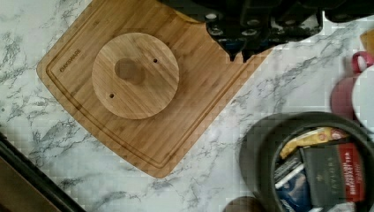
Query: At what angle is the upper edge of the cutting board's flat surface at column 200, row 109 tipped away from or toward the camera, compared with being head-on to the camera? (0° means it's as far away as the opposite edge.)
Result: 2° away from the camera.
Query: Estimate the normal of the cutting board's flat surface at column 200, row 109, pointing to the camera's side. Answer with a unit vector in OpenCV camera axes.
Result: x=-0.02, y=-0.05, z=-1.00
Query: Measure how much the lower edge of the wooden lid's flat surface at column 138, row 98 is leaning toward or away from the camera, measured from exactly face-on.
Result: 4° toward the camera.
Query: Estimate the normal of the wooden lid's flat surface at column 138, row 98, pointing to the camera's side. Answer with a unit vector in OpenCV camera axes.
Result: x=-0.03, y=-0.04, z=-1.00
